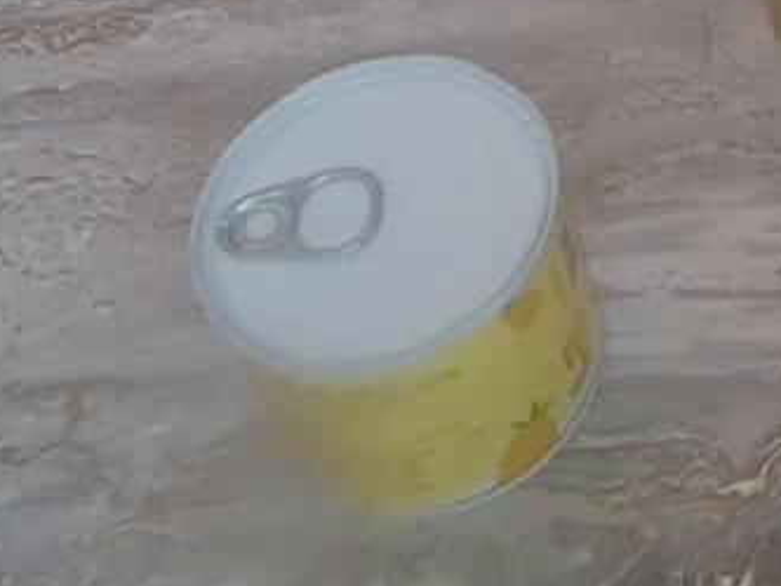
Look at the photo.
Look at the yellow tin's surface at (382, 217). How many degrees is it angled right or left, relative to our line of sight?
left by 19 degrees
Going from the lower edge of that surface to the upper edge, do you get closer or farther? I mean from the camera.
farther
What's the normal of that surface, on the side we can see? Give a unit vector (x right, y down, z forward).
(-0.27, -0.50, -0.82)
